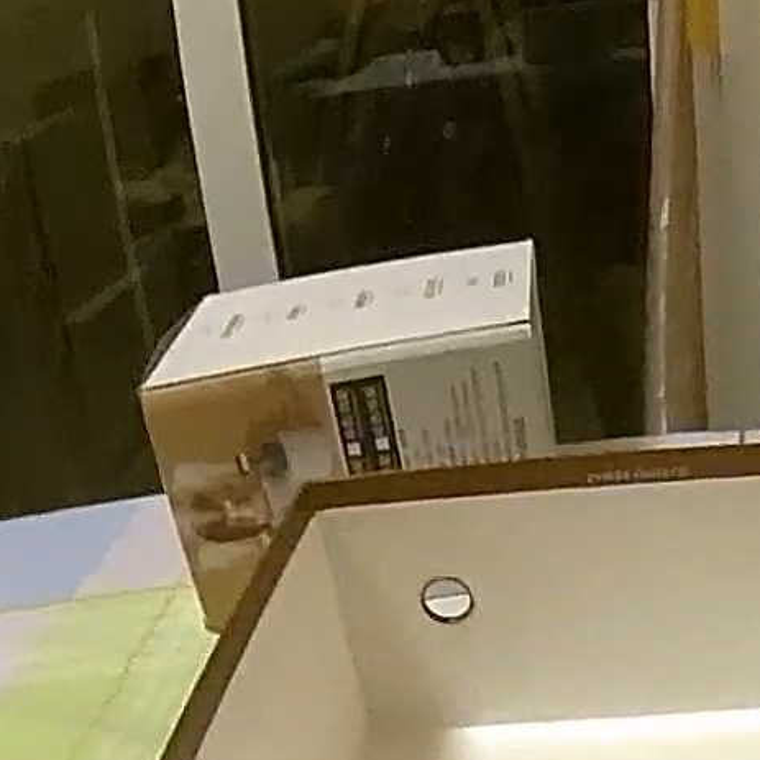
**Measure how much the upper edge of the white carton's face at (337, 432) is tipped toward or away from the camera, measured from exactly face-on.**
23° toward the camera.

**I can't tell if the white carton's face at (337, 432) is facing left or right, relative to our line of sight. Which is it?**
Left.

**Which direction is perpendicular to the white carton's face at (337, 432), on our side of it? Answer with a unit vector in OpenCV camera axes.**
[-0.11, 0.35, -0.93]

